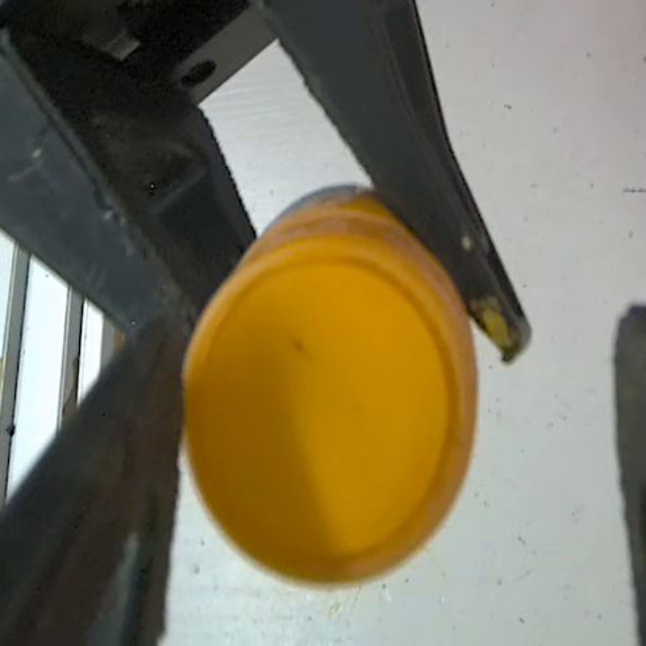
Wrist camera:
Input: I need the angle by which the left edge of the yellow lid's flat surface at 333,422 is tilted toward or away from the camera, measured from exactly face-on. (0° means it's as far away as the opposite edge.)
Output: Away by 7 deg.
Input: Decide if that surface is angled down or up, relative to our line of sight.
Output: Down.
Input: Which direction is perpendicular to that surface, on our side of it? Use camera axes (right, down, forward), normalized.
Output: (-0.13, 0.23, -0.96)
